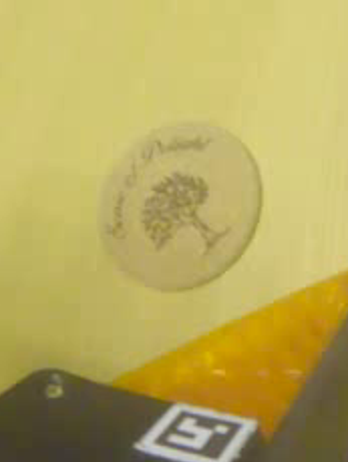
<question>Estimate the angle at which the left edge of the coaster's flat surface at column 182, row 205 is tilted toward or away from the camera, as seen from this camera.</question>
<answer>35° away from the camera</answer>
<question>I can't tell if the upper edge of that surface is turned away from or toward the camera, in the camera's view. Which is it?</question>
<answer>away from the camera</answer>
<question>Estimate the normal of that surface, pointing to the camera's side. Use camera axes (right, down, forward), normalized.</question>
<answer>[-0.55, -0.33, -0.77]</answer>
